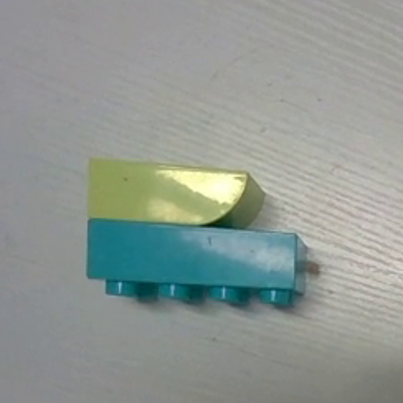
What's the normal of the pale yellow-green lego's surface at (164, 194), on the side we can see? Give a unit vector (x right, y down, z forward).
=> x=-0.23, y=-0.17, z=-0.96
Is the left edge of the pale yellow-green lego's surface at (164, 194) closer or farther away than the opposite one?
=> farther away
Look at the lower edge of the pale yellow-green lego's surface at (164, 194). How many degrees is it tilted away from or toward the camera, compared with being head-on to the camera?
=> 11 degrees toward
